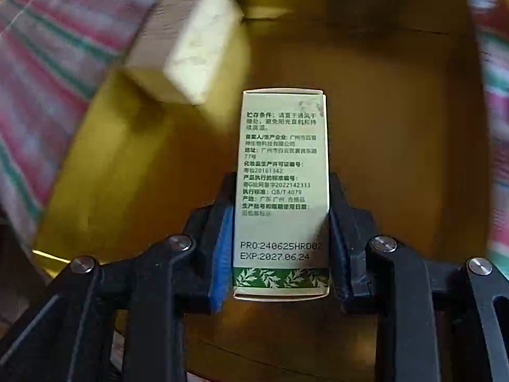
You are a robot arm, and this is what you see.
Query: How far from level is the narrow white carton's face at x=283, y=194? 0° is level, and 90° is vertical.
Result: 12 degrees
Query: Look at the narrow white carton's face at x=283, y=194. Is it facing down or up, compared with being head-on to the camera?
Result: up
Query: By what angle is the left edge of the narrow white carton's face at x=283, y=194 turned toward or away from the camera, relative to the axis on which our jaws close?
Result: 1 degree away from the camera
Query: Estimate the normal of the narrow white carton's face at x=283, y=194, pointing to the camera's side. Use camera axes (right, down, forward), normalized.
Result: x=-0.09, y=-0.17, z=-0.98
